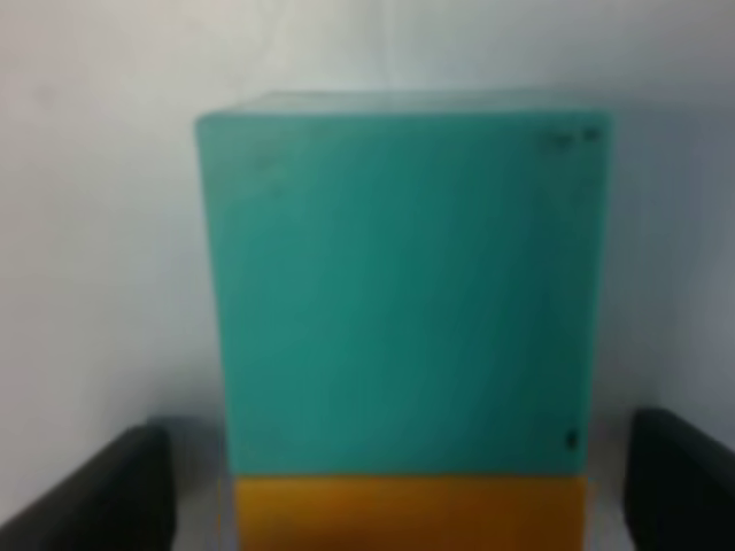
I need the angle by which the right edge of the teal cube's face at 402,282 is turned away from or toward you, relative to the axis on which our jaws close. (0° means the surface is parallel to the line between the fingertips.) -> Toward me by 2°.
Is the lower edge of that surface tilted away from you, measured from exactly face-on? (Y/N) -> Y
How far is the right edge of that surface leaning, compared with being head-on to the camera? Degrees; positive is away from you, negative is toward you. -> 3
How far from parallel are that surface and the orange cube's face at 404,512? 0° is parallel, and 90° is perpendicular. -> 3°.
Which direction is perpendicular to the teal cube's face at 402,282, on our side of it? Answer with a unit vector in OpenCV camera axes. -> x=0.00, y=0.32, z=-0.95
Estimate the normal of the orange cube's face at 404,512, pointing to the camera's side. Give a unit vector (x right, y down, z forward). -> x=0.00, y=0.26, z=-0.96
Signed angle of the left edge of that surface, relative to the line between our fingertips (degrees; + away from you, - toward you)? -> 2
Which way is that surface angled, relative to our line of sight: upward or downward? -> Downward.
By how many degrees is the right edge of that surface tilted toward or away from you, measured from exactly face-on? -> Away from me by 3°.
